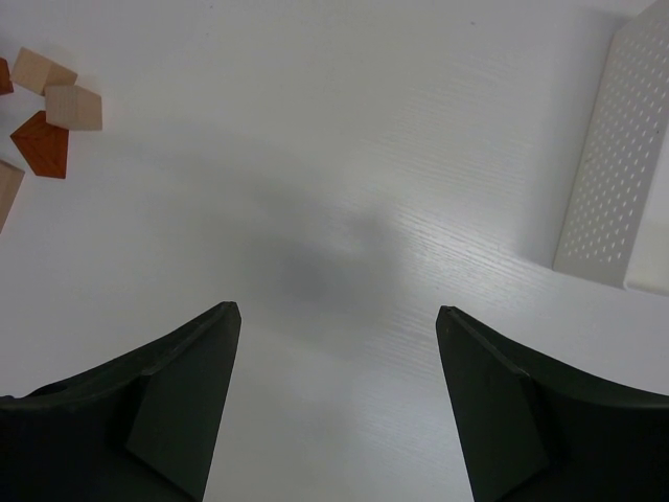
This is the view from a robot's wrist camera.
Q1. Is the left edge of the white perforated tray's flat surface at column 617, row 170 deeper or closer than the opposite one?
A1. Deeper.

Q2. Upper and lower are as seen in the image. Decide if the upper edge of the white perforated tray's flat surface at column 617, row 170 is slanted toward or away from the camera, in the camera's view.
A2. Away from the camera.

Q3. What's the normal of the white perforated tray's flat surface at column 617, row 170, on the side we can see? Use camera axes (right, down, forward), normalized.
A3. x=-0.97, y=-0.22, z=0.06

